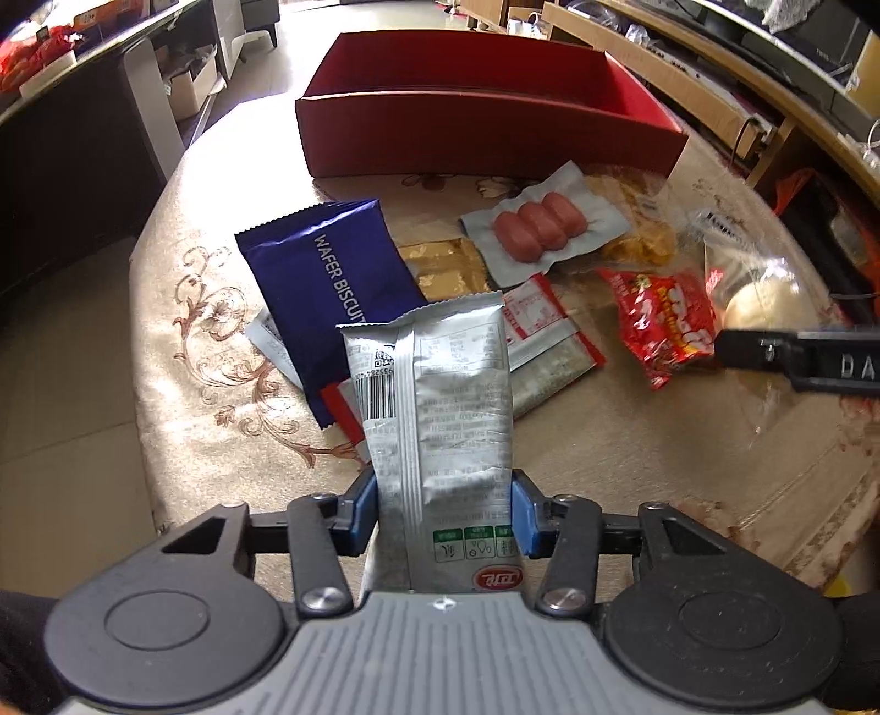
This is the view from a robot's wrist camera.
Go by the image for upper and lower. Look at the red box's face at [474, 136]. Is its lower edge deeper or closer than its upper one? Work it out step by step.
Normal (right, down, forward): (0.05, 0.87, -0.48)
Result: Deeper
